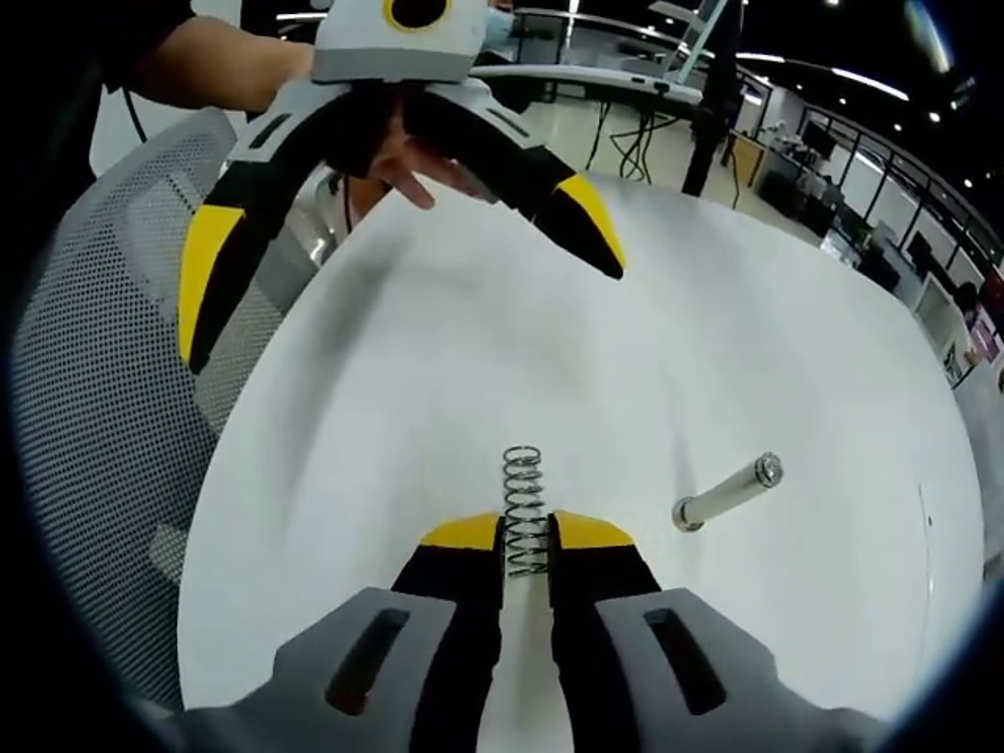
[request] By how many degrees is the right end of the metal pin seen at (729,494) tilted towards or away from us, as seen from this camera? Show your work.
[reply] Ends: right (781,463); left (673,521)
Axis, left to right (right, down, forward): (0.01, -0.57, -0.82)
Result: towards by 52°
